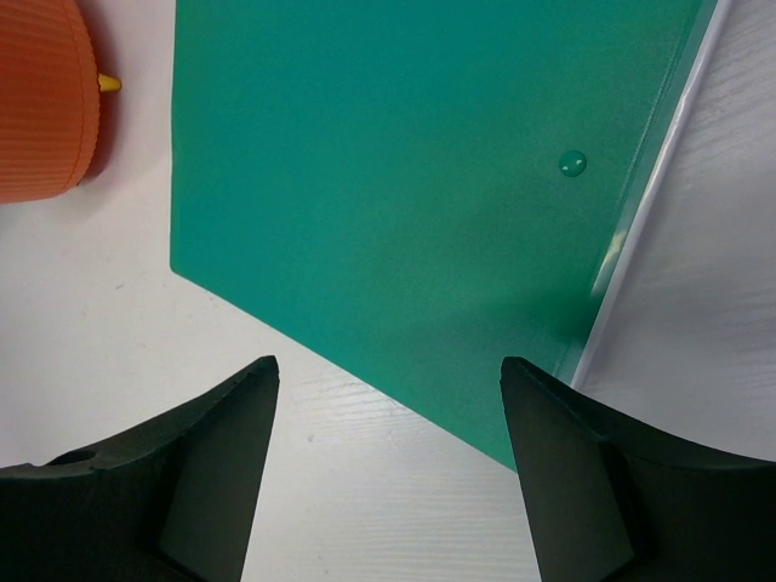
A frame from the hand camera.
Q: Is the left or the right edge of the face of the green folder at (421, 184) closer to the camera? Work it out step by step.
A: Normal (right, down, forward): x=-0.57, y=0.19, z=-0.80
Result: right
